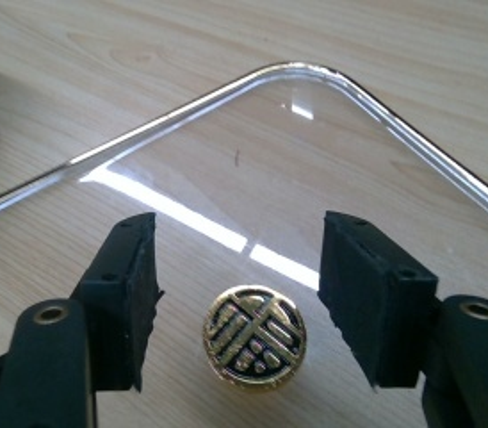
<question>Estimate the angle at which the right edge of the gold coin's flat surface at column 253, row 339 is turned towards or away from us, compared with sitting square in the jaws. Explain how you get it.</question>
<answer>Normal (right, down, forward): (0.01, -0.42, -0.91)
Line between the fingertips: (0.99, 0.01, 0.10)
Result: towards by 5 degrees</answer>
